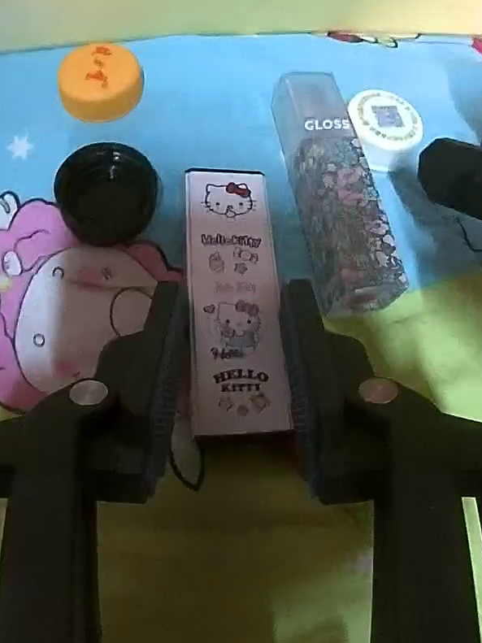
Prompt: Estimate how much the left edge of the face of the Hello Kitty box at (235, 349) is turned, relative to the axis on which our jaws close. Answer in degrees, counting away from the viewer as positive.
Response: -10

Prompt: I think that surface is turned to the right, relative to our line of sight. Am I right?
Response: yes

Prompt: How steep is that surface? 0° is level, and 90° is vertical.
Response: 3°

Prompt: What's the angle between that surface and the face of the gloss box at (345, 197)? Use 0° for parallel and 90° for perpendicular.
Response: 3°

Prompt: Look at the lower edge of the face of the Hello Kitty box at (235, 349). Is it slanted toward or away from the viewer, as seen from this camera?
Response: toward

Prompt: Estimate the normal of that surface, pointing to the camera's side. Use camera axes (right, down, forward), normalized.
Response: [0.19, -0.31, -0.93]

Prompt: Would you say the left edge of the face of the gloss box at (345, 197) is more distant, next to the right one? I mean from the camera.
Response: no

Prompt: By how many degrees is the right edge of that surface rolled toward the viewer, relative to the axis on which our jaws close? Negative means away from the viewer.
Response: -7

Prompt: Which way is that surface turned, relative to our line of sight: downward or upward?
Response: up

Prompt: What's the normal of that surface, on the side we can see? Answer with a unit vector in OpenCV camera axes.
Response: [0.14, -0.32, -0.94]

